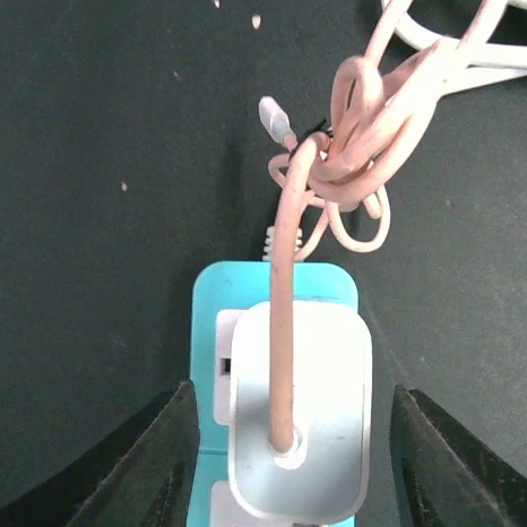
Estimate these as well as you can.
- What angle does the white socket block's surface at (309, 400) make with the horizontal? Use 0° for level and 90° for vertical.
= 1°
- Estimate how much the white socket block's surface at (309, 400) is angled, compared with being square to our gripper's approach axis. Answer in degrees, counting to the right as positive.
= -4
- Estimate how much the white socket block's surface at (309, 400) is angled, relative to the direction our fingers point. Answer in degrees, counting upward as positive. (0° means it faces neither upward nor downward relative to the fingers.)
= 30
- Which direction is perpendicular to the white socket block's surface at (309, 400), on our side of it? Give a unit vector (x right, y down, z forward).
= (-0.14, -0.06, -0.99)
